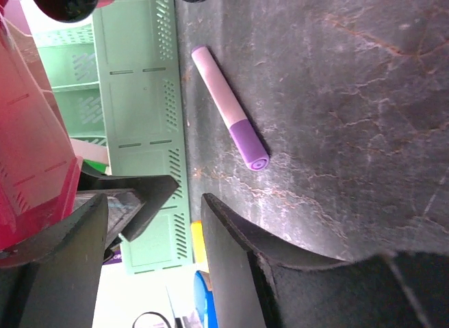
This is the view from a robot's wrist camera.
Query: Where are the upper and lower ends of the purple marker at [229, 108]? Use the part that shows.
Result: [196, 47] and [262, 169]
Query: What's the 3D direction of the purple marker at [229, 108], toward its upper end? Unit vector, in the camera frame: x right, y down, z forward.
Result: x=-0.32, y=-0.75, z=0.58
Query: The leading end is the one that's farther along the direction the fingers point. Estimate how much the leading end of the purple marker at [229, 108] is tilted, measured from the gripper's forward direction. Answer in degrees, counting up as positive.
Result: -1
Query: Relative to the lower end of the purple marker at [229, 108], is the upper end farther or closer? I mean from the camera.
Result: farther
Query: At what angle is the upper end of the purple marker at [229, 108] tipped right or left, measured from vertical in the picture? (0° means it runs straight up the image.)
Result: left by 29 deg
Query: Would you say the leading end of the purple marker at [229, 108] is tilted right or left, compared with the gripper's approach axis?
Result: left
